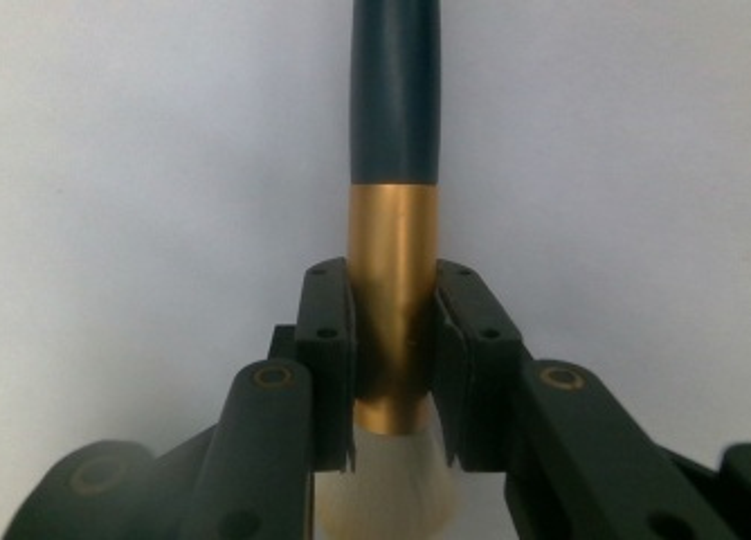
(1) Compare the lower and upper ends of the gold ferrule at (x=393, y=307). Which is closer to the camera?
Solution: Upper
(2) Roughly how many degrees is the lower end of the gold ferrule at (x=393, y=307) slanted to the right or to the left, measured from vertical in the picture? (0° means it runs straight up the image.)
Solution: 0°
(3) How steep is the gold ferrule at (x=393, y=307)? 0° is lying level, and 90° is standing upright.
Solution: 3°
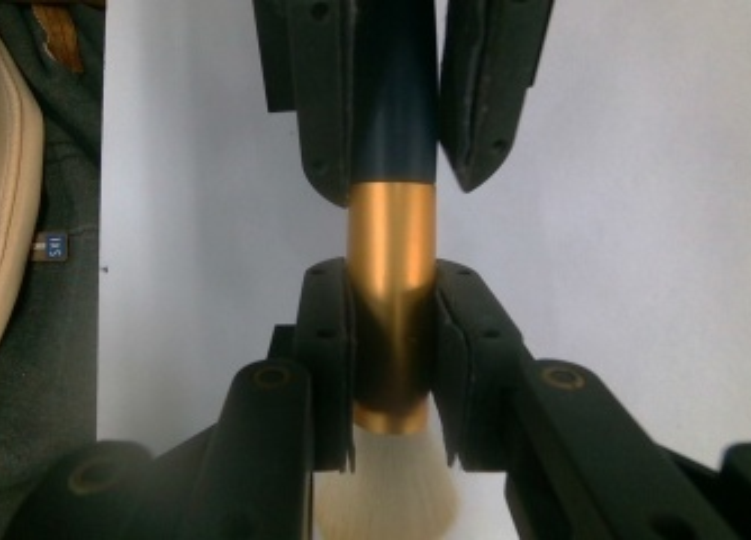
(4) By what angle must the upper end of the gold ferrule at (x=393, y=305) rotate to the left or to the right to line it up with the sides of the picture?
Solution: Turn it left by 1°
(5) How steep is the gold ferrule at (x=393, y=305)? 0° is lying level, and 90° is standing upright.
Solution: 3°
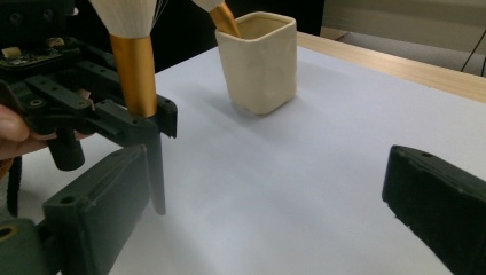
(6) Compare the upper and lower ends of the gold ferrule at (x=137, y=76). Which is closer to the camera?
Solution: Upper
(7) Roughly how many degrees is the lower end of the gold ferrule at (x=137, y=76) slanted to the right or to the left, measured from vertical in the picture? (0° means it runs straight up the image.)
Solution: Right by 12°
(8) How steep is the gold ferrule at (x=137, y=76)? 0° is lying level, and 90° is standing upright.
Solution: 76°
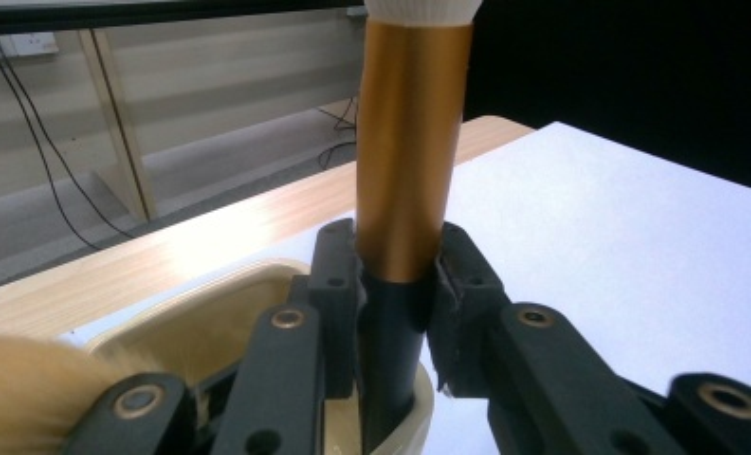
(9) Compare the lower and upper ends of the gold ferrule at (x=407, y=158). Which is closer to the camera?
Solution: Upper
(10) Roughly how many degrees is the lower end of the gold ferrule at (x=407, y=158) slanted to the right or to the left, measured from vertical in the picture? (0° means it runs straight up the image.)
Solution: Left by 7°
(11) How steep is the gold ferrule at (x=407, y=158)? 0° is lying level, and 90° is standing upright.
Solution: 78°
